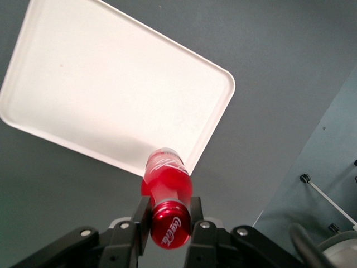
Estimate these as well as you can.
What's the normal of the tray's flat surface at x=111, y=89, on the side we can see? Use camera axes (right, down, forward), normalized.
[0.15, 0.24, -0.96]

